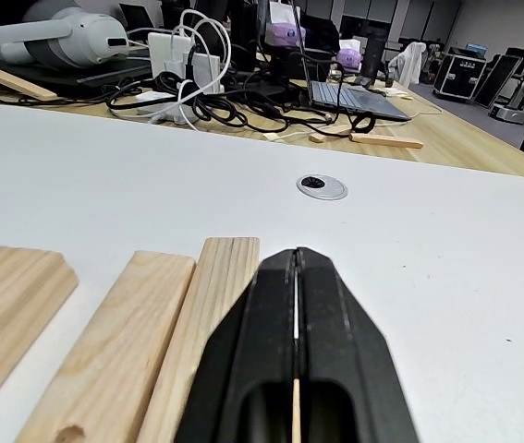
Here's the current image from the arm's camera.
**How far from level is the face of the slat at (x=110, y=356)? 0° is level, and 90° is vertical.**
2°.

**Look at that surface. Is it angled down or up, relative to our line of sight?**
Up.

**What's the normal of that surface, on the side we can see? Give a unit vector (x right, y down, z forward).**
(0.06, -0.84, -0.53)

